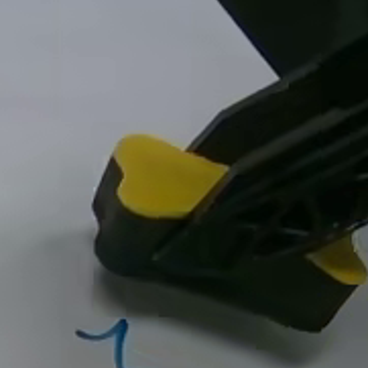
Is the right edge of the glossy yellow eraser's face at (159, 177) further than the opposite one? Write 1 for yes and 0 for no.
1
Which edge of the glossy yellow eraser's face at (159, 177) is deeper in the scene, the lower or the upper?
upper
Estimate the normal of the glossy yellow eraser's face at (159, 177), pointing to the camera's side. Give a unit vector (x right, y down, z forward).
(0.23, -0.75, -0.63)
